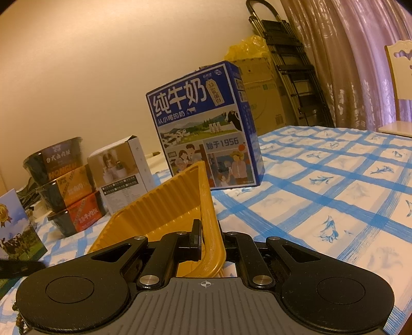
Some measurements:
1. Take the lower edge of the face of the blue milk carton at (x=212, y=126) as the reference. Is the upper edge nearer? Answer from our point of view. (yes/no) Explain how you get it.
Normal (right, down, forward): (-0.40, 0.34, -0.85)
Result: yes
